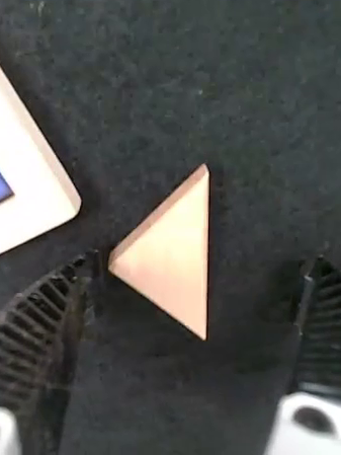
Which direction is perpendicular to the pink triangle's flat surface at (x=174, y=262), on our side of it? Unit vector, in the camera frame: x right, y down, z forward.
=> [0.08, 0.45, -0.89]
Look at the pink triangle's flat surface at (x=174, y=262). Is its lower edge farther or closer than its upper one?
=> Farther.
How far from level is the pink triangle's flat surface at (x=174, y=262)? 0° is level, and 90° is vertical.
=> 3 degrees.
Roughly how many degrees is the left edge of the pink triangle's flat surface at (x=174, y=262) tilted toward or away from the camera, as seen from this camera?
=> Toward the camera by 6 degrees.
